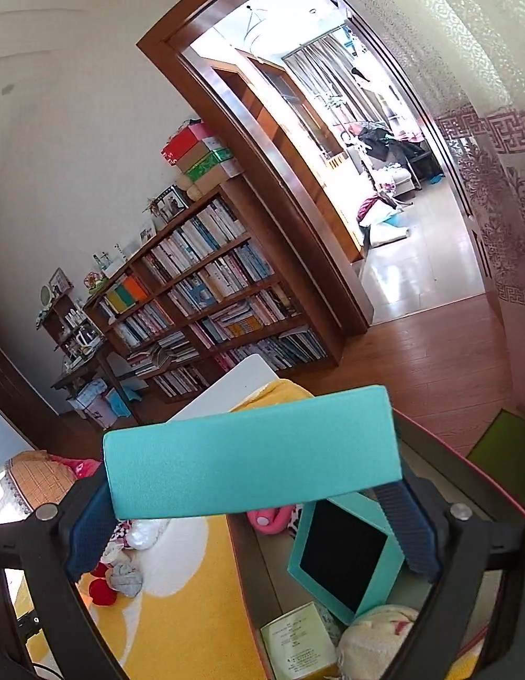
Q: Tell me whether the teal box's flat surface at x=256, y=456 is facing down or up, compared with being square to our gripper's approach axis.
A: Up.
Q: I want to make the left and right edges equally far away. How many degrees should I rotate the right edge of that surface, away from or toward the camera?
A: Turn it away from the camera by 2 degrees.
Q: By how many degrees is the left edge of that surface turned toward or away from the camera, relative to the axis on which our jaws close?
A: Away by 3 degrees.
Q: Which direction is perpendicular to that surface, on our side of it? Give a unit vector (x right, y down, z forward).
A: [-0.02, -0.26, -0.96]
